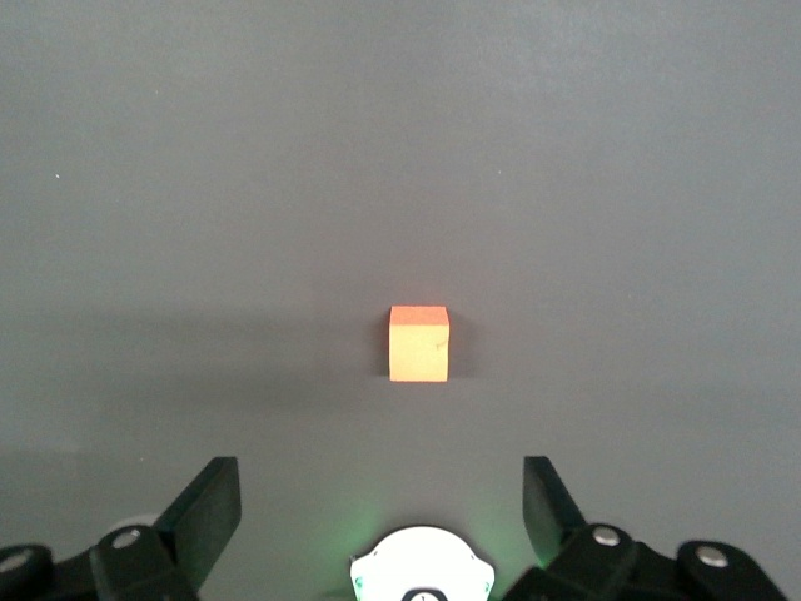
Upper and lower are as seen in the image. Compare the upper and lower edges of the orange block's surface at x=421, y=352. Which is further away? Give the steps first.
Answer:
Normal (right, down, forward): [0.01, 0.29, -0.96]
Result: The lower edge
